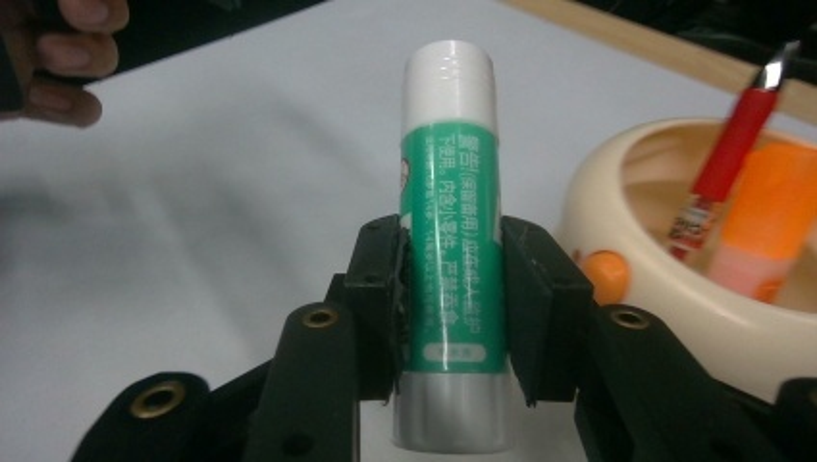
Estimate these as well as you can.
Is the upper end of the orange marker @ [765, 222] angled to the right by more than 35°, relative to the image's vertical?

No

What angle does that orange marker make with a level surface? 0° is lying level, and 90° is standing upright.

51°

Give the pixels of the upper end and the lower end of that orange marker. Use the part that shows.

[790, 144] and [742, 295]

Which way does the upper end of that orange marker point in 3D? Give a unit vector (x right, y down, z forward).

(0.11, -0.97, -0.22)

